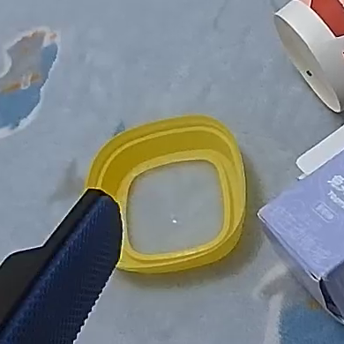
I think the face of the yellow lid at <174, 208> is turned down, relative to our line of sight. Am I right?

No.

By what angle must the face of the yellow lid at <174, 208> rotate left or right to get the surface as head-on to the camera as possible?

Turn it 22° right.

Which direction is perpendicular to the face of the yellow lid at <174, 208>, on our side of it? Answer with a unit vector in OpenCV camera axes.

(-0.33, -0.53, -0.78)

